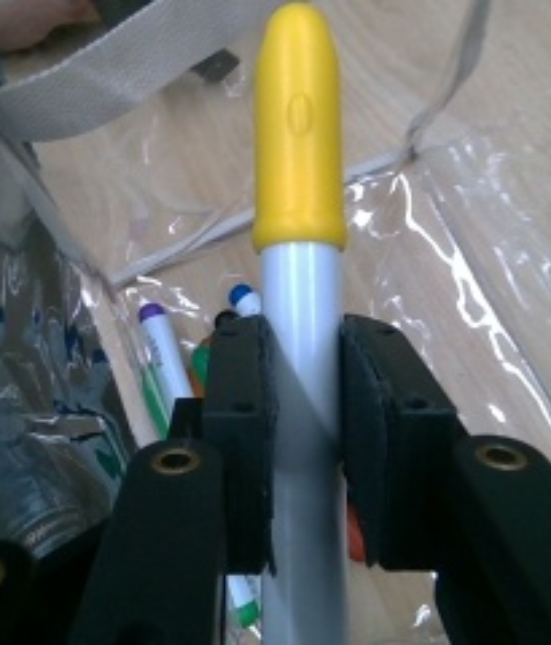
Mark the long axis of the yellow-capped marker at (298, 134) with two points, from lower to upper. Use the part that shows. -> (297, 250) and (300, 3)
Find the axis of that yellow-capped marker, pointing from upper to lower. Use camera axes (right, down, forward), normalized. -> (-0.02, 0.98, -0.17)
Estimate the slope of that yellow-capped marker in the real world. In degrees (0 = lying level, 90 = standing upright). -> 7°
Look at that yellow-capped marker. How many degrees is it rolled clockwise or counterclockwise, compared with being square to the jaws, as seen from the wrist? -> 1° clockwise
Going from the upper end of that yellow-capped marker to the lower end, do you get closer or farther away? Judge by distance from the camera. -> Closer
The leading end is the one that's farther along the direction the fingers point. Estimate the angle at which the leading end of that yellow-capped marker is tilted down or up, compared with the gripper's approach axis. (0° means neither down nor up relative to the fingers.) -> 62° up
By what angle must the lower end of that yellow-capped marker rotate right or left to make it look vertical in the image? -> Turn it 1° right
